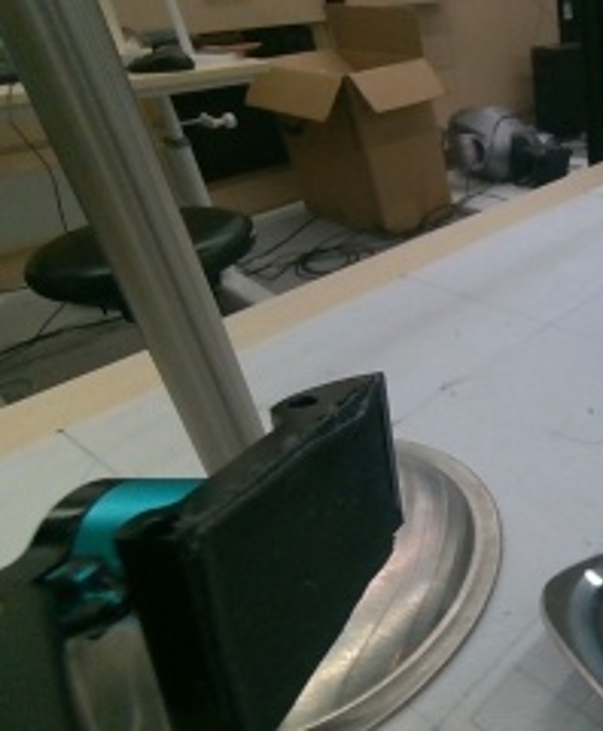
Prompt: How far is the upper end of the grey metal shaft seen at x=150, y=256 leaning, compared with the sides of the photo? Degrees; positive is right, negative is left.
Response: -23

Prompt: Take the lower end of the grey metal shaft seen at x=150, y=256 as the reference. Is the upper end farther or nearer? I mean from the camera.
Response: nearer

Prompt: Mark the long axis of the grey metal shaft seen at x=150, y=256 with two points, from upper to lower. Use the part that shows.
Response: x=39, y=0 and x=235, y=461

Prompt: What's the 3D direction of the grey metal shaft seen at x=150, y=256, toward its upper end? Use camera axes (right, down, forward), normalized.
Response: (-0.25, -0.87, -0.42)

